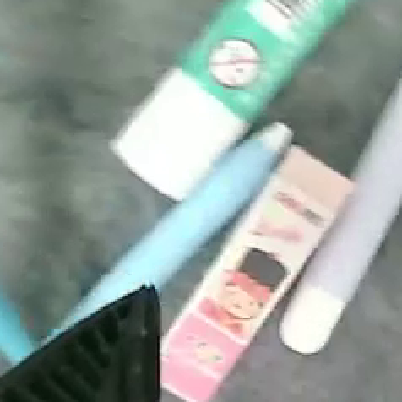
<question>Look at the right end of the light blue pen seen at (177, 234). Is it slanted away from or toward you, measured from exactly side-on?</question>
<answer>Toward</answer>
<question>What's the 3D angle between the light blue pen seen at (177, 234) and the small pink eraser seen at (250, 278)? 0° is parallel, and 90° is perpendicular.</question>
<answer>15°</answer>
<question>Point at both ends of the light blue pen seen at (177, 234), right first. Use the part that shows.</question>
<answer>(292, 134) and (56, 339)</answer>
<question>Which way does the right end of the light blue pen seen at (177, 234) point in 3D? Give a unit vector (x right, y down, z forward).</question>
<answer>(0.74, -0.65, -0.17)</answer>
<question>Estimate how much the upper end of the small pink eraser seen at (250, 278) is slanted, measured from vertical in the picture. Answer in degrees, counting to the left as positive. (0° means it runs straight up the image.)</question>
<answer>-35</answer>
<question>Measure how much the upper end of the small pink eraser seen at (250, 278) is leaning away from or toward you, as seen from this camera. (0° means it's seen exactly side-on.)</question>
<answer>Toward by 8°</answer>
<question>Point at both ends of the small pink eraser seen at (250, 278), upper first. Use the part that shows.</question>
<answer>(327, 166) and (171, 393)</answer>
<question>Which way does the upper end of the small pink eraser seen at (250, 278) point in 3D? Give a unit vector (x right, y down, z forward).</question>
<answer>(0.56, -0.82, -0.09)</answer>
